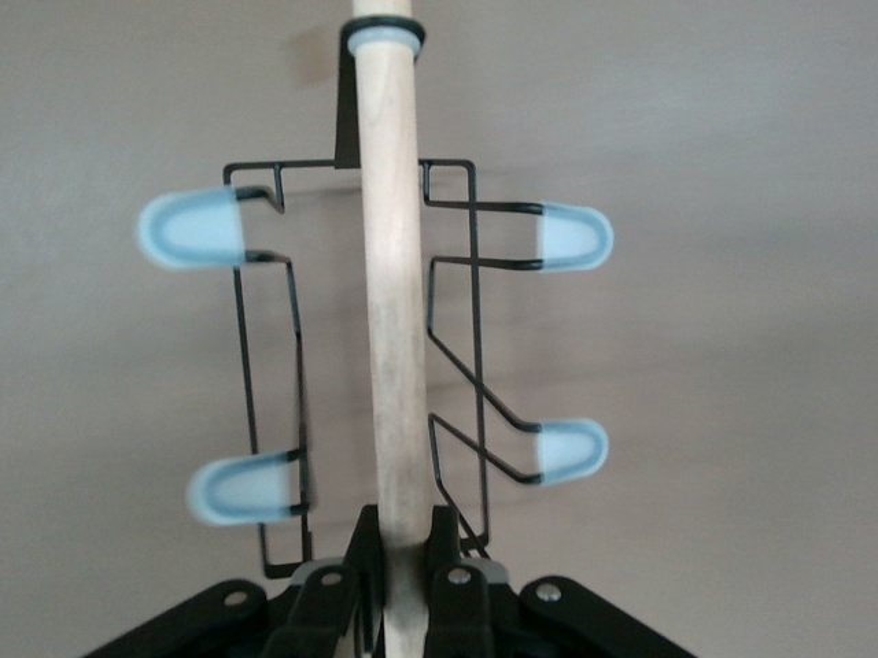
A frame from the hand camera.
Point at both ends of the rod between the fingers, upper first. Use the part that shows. <384, 41> and <410, 657>
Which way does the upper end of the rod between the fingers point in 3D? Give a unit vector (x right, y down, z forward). [-0.03, -0.99, -0.11]
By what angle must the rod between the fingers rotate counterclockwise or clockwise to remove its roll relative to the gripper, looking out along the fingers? Turn it 1 degree clockwise
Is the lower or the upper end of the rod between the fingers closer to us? Upper
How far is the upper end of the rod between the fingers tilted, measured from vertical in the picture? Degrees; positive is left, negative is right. 2
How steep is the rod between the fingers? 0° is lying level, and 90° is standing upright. 5 degrees
